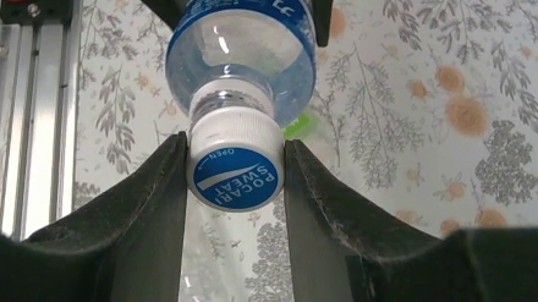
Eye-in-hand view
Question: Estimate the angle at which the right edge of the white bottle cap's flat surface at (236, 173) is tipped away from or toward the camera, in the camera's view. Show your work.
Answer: Normal (right, down, forward): [0.05, 0.62, -0.78]
Result: 0 degrees

